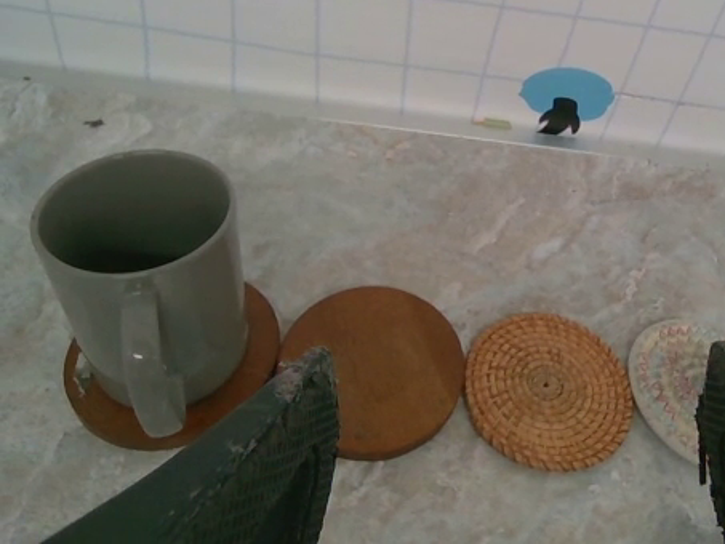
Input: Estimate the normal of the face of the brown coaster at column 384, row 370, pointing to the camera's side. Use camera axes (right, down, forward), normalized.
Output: x=0.03, y=-0.62, z=-0.78
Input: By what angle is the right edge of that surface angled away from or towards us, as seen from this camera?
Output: away from us by 4°
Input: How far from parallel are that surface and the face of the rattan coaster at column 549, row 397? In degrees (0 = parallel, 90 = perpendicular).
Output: 1°
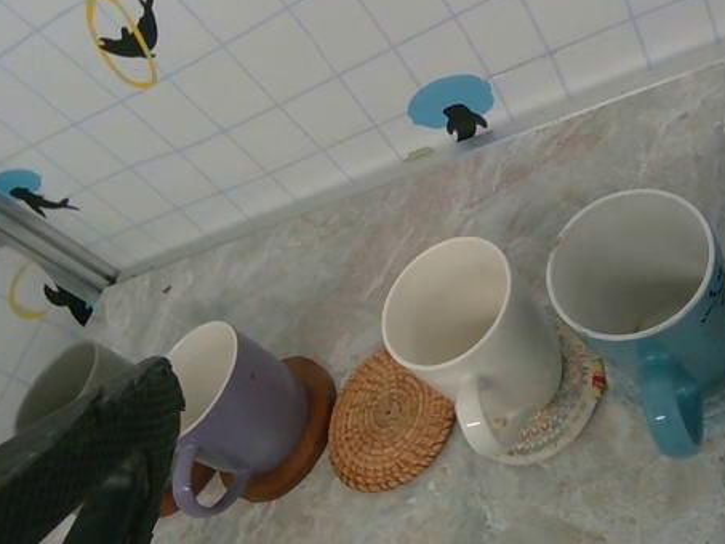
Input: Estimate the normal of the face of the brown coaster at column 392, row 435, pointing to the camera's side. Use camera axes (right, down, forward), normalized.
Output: x=-0.58, y=-0.54, z=-0.61
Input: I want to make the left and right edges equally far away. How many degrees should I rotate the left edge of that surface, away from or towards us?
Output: turn it towards us by 37°
